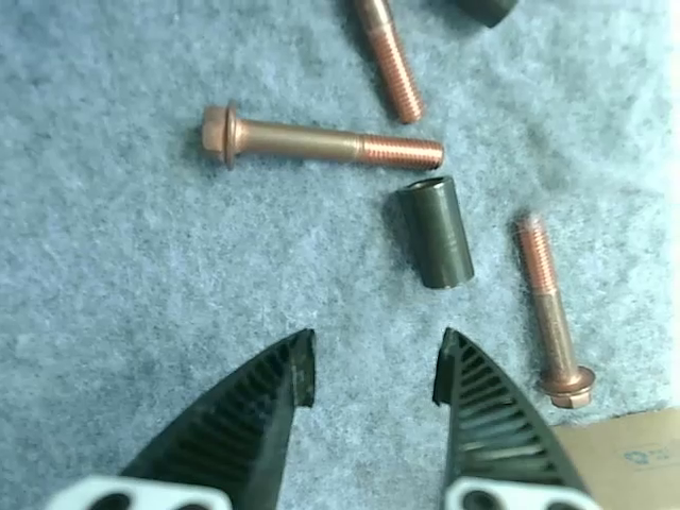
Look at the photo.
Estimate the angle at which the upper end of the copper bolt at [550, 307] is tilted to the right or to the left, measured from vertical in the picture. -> left by 12°
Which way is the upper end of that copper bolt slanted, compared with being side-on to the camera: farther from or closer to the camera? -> closer
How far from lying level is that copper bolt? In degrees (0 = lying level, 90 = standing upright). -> 3°
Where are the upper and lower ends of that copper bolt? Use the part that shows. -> [529, 214] and [572, 408]
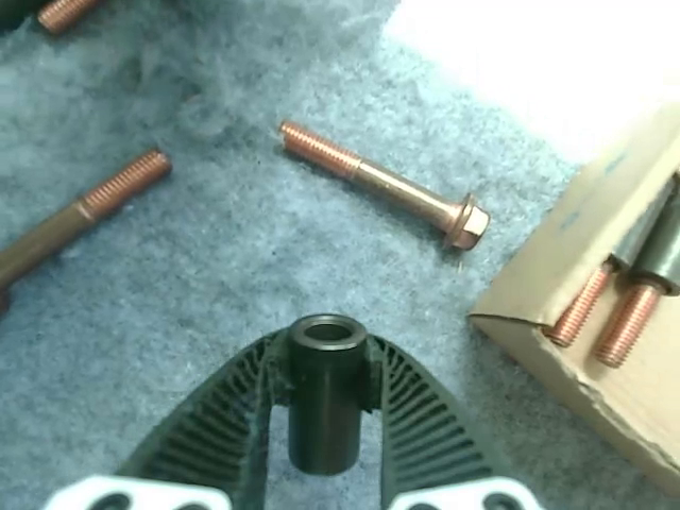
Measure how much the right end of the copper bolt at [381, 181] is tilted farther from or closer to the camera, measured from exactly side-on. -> closer by 3°
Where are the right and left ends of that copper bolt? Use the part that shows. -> [483, 233] and [278, 129]
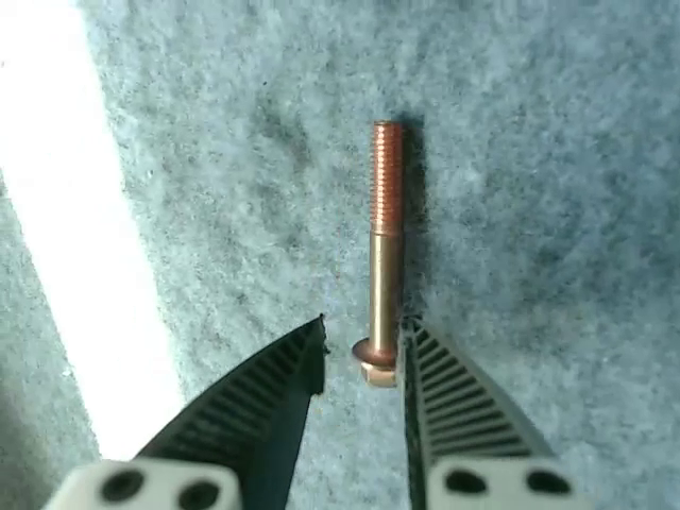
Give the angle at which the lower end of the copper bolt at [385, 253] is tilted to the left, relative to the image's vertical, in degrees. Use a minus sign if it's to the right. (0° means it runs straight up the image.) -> 2
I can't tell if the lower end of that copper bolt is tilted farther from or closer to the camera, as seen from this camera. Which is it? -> farther
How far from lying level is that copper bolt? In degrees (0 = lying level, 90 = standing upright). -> 5°
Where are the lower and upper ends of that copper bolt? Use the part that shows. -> [380, 385] and [390, 120]
